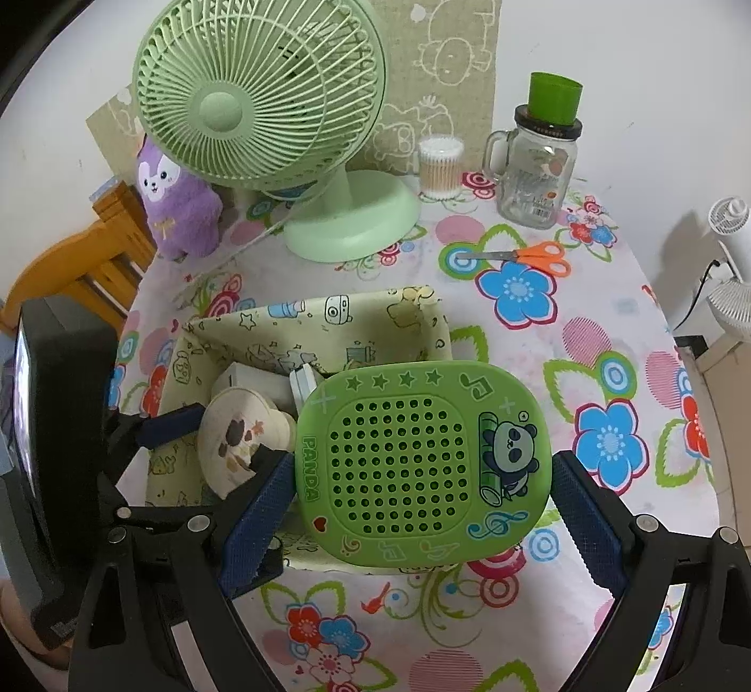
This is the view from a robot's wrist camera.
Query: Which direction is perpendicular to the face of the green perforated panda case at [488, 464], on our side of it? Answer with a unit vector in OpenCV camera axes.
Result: (-0.16, -0.34, -0.93)
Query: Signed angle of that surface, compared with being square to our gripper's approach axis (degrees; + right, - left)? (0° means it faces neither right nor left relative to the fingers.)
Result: -2
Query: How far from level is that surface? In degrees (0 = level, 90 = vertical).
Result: 10 degrees
